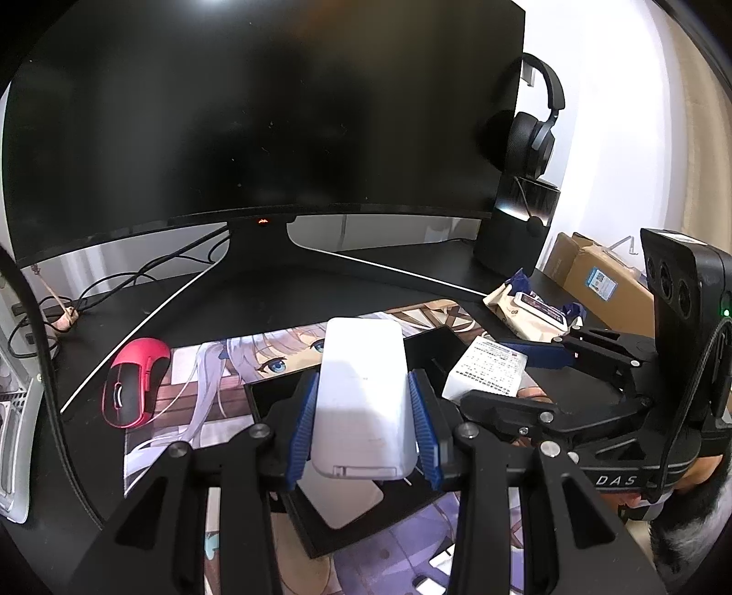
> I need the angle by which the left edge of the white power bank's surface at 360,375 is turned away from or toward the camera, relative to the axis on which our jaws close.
toward the camera by 1°
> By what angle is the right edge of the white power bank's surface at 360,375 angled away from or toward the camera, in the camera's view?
away from the camera by 1°
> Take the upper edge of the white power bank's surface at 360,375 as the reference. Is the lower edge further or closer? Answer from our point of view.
closer
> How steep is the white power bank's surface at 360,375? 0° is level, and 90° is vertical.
5°
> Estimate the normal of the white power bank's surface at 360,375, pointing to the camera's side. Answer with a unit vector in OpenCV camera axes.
x=0.03, y=-0.79, z=-0.61
